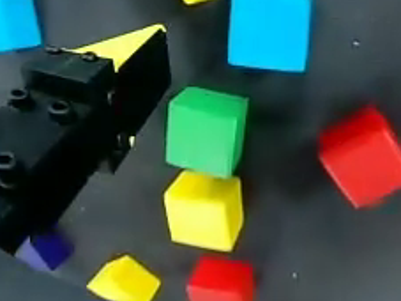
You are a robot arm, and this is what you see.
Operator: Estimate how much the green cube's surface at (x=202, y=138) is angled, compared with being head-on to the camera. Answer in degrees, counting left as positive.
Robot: 20
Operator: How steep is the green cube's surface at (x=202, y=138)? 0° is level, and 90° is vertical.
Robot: 2 degrees
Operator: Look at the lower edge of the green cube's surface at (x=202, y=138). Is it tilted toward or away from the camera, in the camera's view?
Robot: away
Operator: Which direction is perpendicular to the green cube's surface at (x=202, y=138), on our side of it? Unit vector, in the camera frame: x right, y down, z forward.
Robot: x=-0.32, y=0.40, z=-0.86
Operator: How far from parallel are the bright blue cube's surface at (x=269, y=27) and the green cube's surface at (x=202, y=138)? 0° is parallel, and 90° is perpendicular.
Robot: 0 degrees
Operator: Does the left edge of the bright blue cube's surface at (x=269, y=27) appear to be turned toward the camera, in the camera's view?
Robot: no
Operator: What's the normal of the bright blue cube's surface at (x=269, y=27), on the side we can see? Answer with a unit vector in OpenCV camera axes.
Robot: x=-0.32, y=0.41, z=-0.85
